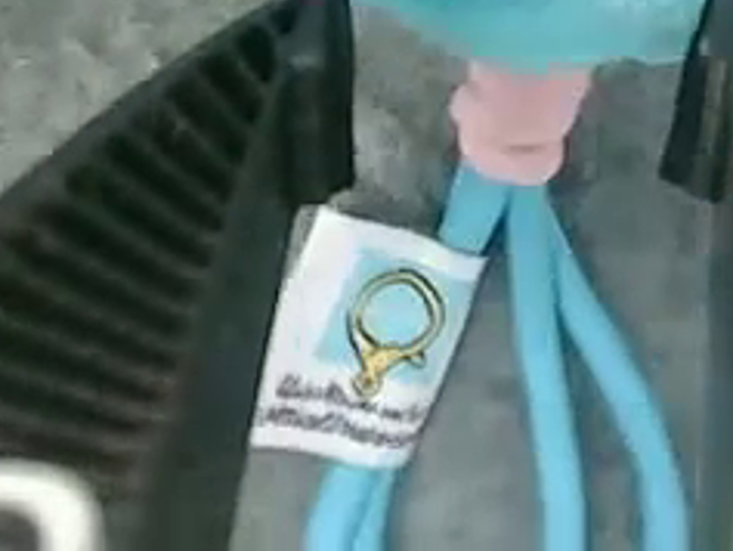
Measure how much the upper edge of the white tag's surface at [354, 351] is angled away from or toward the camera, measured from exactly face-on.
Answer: 24° toward
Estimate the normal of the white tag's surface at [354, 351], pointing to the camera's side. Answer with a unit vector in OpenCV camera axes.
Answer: (0.03, 0.36, -0.93)
